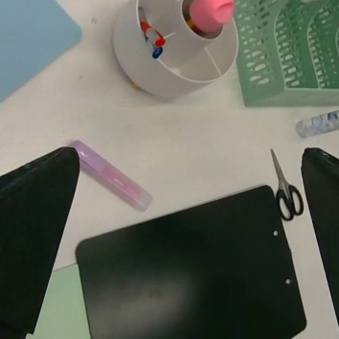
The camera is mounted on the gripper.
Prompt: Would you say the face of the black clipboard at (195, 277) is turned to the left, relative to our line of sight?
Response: No.

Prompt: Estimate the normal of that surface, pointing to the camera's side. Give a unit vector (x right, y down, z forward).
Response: (0.49, -0.14, -0.86)

